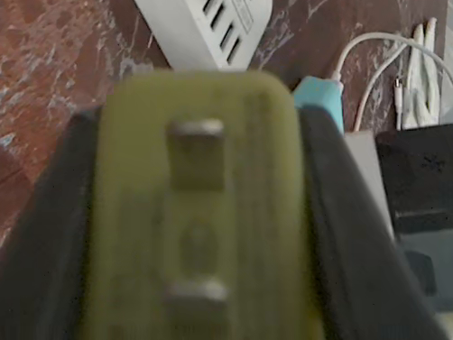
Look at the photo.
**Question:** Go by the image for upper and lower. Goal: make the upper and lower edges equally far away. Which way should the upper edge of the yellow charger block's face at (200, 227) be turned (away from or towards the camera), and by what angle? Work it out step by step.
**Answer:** Normal (right, down, forward): x=0.03, y=-0.19, z=-0.98
Result: Turn it towards the camera by 7°

